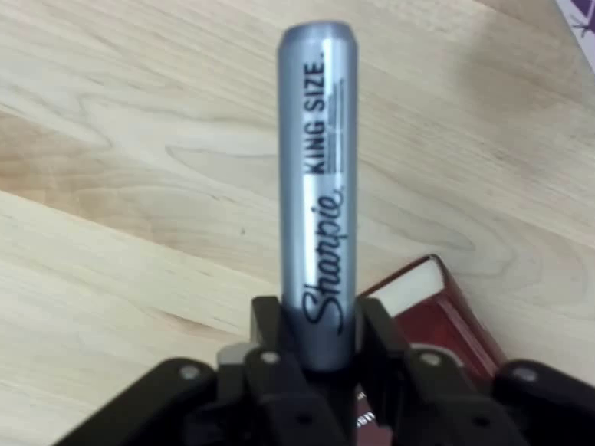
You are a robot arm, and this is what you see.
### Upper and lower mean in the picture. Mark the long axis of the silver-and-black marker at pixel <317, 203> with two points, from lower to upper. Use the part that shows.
<321, 371> and <312, 22>

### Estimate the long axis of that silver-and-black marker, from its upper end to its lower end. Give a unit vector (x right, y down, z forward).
(0.04, 0.99, 0.14)

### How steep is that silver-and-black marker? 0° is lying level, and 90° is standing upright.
15°

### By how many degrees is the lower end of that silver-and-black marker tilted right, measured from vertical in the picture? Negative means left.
2

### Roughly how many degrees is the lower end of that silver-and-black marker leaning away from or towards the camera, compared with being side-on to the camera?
7° away from the camera

